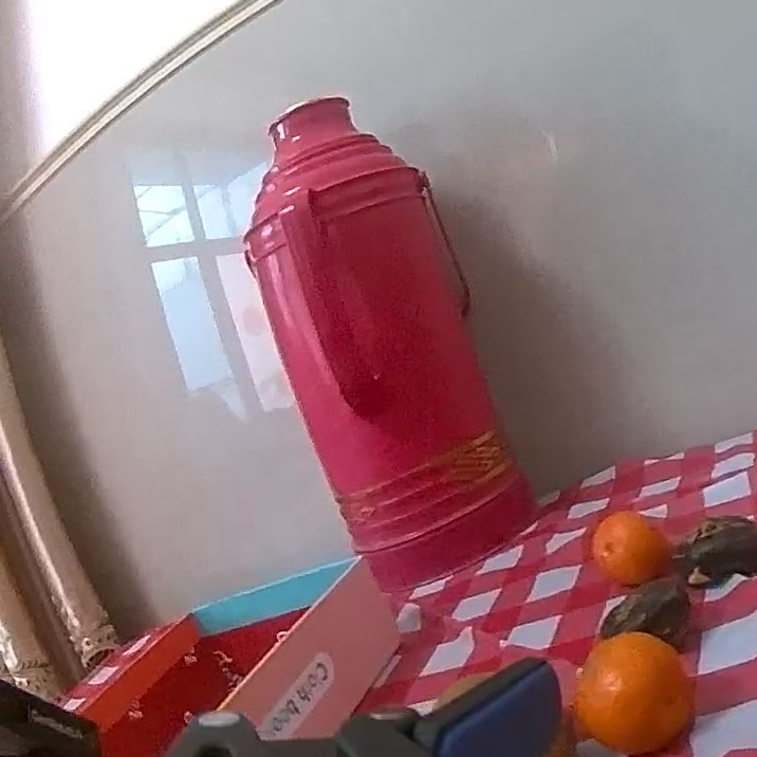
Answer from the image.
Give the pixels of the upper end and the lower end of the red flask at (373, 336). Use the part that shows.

(312, 100) and (460, 567)

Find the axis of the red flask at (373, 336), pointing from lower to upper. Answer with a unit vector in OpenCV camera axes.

x=-0.35, y=-0.94, z=-0.03

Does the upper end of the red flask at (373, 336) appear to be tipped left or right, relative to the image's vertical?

Left.

